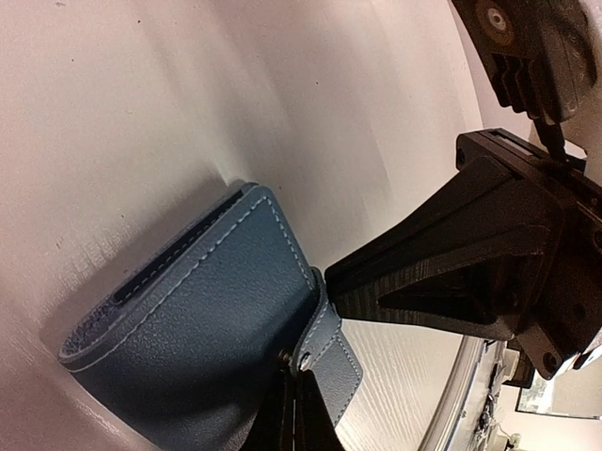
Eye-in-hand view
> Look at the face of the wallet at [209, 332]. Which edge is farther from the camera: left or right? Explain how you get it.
Normal (right, down, forward): (0.72, 0.02, -0.70)
Result: Right.
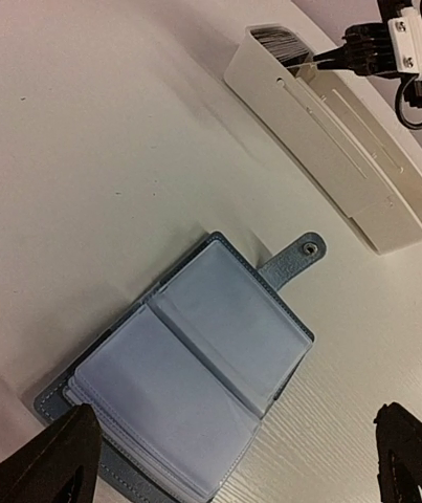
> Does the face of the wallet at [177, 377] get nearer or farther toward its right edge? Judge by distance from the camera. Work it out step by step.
Normal (right, down, forward): (0.50, -0.42, -0.75)
Result: Farther.
